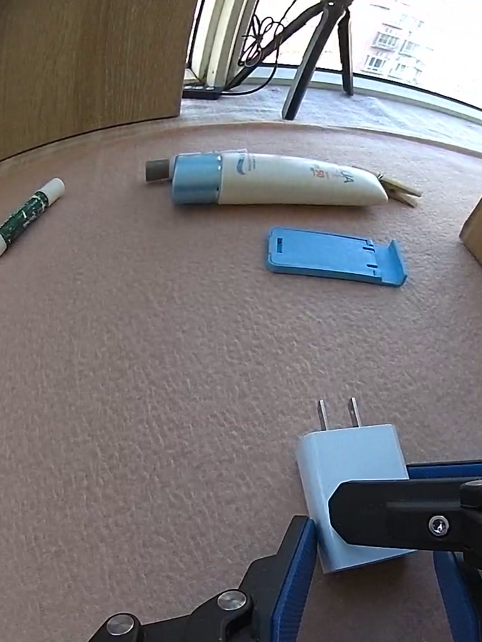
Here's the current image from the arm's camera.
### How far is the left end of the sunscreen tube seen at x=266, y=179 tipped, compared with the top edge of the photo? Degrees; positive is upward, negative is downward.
3

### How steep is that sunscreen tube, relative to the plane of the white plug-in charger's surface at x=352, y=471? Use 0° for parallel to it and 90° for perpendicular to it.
8°

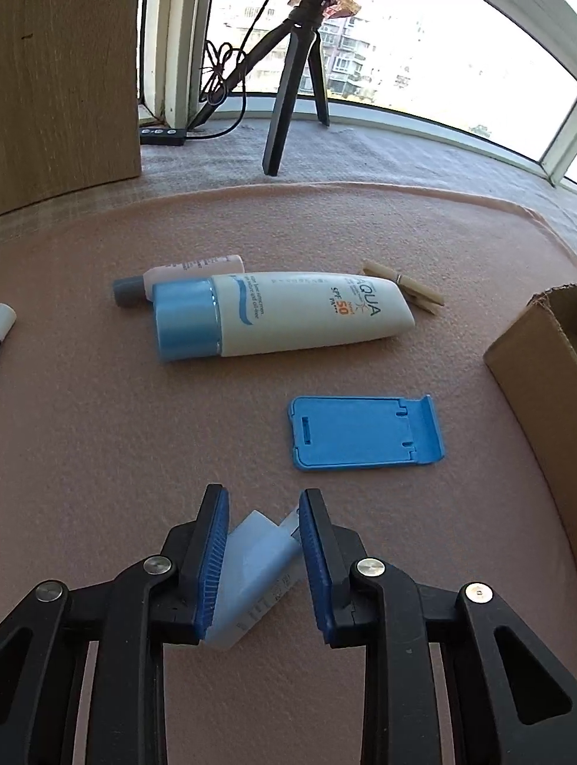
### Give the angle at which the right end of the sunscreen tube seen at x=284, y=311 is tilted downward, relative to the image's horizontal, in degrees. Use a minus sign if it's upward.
-4

